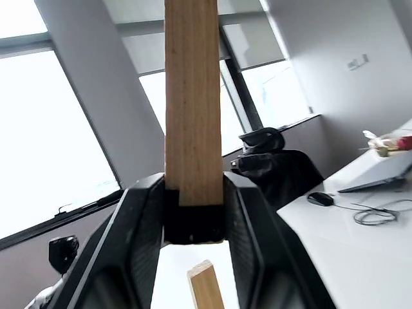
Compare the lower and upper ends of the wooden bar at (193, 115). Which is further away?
Upper.
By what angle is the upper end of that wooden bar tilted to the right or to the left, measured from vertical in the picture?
0 degrees.
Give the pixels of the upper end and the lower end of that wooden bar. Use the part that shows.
(193, 0) and (193, 205)
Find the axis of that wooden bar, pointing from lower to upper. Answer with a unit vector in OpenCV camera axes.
(-0.01, -0.99, 0.17)
